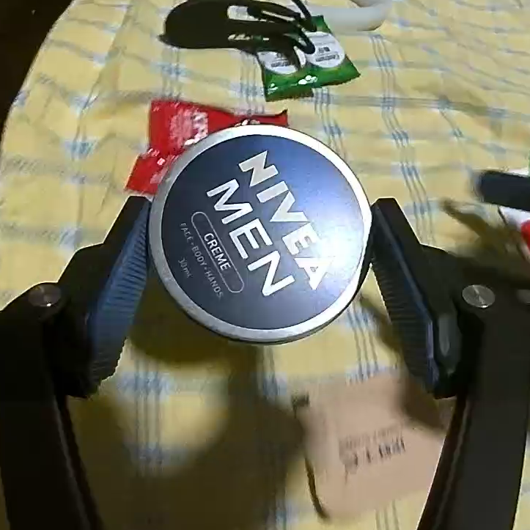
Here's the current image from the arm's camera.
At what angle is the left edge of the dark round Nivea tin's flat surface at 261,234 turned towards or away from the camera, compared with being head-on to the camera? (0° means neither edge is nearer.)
2 degrees towards
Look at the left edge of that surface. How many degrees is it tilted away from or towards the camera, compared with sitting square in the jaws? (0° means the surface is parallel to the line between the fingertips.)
1 degree towards
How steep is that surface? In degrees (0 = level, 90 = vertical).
20 degrees
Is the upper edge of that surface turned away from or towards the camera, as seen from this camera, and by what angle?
11 degrees away
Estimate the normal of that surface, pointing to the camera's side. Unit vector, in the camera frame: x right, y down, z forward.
x=0.05, y=-0.13, z=-0.99
